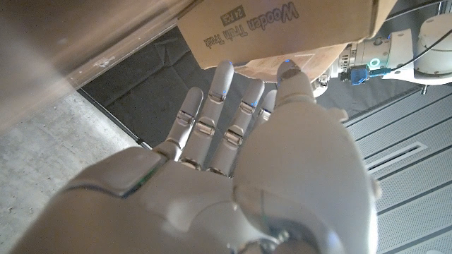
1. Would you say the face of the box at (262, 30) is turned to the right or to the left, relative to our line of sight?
To the left.
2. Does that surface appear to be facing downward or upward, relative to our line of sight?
Downward.
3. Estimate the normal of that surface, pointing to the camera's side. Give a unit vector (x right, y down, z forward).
[-0.62, 0.68, -0.40]
